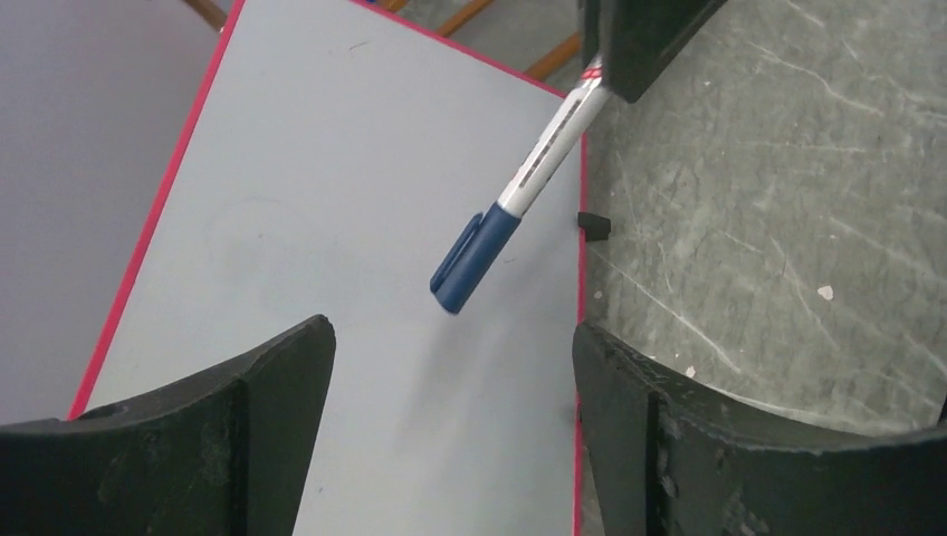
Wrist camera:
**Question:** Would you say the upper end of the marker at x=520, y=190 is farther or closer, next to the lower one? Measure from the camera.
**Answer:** Closer

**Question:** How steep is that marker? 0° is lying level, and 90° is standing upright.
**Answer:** 17°

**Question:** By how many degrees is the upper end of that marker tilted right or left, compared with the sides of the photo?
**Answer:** Right by 36°

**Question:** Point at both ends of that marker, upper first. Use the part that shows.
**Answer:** x=612, y=64 and x=438, y=304

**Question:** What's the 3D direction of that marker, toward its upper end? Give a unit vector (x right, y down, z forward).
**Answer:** (0.56, -0.77, -0.32)

